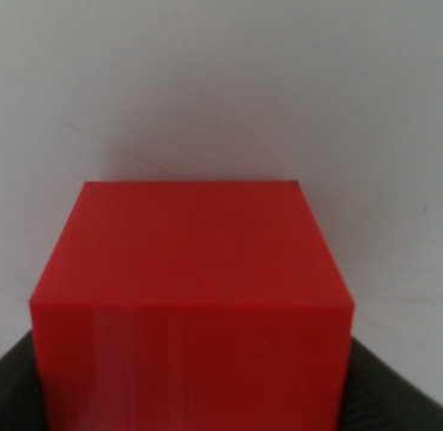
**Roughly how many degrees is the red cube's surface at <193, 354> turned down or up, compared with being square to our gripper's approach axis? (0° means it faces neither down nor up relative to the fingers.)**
down by 4°

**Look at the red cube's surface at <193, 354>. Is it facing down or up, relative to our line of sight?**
down

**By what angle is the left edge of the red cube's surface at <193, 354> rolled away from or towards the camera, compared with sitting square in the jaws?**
away by 2°

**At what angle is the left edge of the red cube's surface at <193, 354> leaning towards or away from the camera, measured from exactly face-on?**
towards by 1°

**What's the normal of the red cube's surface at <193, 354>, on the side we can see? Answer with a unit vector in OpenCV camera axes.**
(0.07, 0.40, -0.91)

